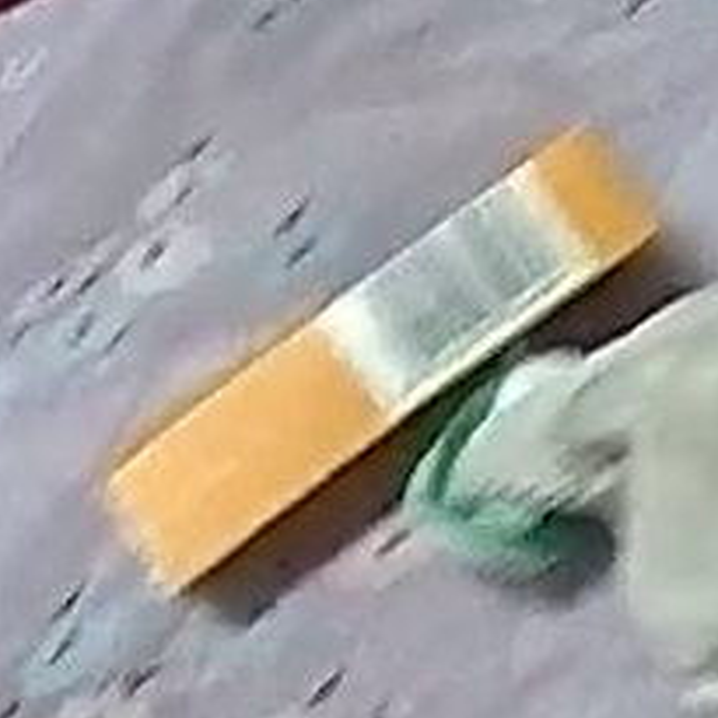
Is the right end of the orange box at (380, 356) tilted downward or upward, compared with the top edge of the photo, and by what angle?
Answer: upward by 37 degrees
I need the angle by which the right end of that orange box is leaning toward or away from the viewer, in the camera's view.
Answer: away from the viewer by 5 degrees
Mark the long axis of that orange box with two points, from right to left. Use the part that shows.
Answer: (632, 173) and (135, 548)
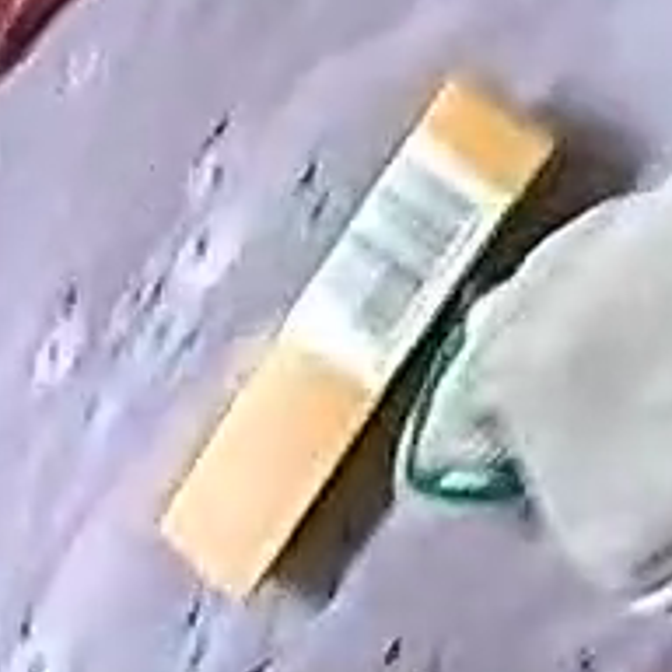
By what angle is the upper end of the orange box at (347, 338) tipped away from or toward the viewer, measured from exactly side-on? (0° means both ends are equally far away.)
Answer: toward the viewer by 7 degrees
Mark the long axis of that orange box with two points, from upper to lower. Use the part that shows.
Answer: (507, 103) and (197, 578)
